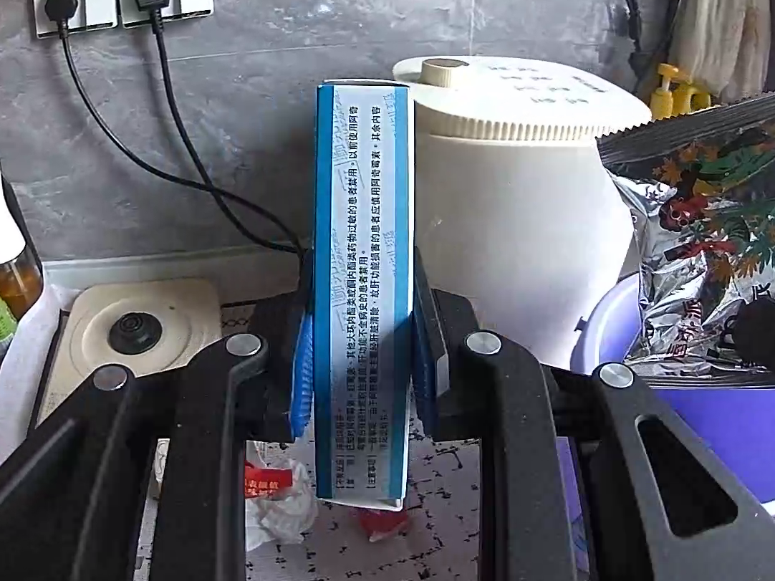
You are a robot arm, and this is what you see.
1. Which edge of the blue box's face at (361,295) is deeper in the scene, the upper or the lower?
Lower.
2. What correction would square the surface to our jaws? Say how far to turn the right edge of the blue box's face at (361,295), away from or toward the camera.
Turn it 1° toward the camera.
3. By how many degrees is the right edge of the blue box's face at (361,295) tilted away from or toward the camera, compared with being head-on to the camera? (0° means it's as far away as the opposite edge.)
2° away.
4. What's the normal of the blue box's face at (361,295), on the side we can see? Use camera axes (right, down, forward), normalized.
[0.09, 0.14, -0.99]
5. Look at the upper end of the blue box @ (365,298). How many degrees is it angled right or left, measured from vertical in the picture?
0°.
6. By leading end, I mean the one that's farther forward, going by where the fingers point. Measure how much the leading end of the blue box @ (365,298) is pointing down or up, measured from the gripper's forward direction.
64° up.
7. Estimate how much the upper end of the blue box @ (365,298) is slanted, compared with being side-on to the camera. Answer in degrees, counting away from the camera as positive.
-11
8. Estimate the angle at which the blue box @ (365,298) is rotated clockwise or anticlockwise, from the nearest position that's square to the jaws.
0°.
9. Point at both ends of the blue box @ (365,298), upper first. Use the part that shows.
(365,80) and (363,511)
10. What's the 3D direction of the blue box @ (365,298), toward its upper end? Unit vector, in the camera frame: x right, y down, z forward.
[0.00, -0.99, -0.13]
